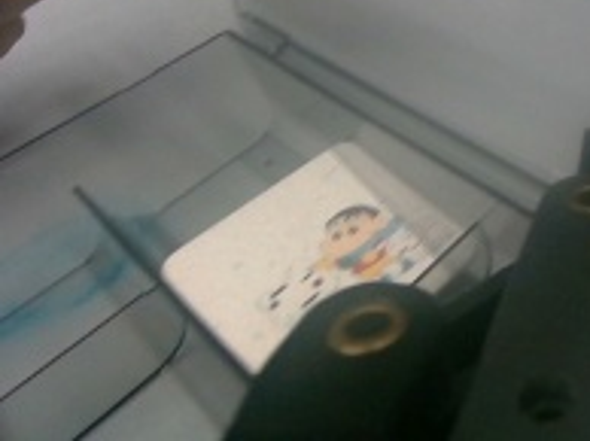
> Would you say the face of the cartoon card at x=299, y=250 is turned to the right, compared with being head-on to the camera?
No.
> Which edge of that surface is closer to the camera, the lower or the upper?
Lower.
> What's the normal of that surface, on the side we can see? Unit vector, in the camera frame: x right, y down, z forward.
[-0.27, -0.58, -0.77]
